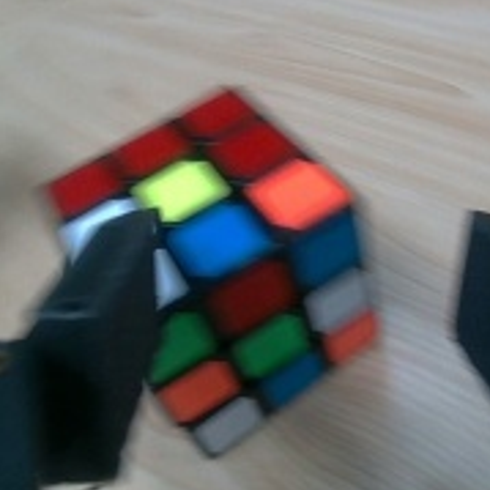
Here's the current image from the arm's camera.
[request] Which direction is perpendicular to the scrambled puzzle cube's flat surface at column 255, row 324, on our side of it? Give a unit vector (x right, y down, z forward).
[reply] x=0.45, y=0.58, z=-0.68
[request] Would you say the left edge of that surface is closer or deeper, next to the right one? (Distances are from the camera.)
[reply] closer
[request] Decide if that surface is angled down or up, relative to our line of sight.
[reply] down
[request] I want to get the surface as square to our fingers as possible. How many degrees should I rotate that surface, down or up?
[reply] turn it 21 degrees up
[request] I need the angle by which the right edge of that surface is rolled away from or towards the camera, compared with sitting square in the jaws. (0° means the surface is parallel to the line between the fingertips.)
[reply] 27 degrees away
